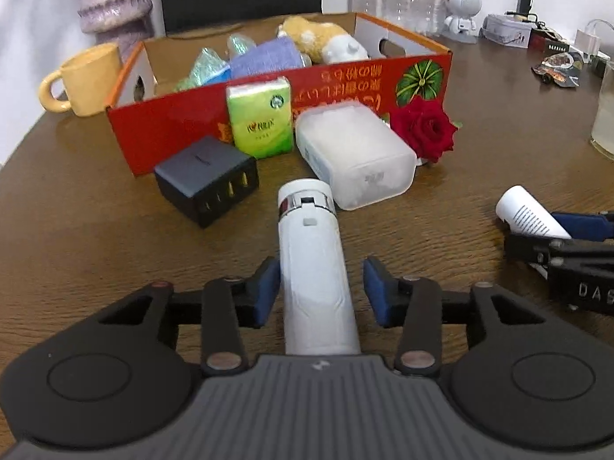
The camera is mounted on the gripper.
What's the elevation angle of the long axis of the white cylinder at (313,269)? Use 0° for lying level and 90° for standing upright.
3°

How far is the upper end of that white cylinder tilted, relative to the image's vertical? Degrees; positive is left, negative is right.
7

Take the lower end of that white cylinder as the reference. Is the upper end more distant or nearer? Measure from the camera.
more distant

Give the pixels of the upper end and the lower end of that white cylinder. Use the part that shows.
(303,178) and (324,358)

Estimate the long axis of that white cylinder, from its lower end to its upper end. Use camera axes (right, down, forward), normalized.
(-0.08, -0.78, 0.62)

